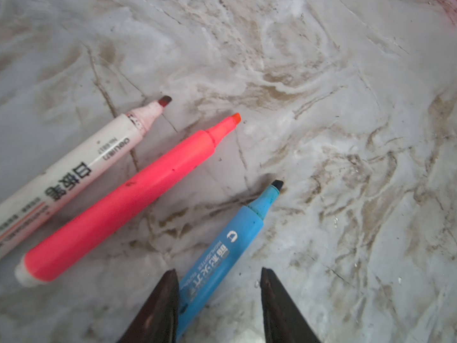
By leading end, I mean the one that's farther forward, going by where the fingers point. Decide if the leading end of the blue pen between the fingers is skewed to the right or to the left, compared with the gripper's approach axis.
Right.
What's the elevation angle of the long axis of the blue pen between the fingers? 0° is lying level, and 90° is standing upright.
5 degrees.
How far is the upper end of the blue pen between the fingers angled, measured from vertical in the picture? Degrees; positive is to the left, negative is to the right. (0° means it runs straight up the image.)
-38
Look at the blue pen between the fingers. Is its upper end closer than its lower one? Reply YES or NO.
NO
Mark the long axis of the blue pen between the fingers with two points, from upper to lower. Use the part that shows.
280,180 and 167,326
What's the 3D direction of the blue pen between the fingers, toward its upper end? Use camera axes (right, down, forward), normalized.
[0.65, -0.65, 0.40]
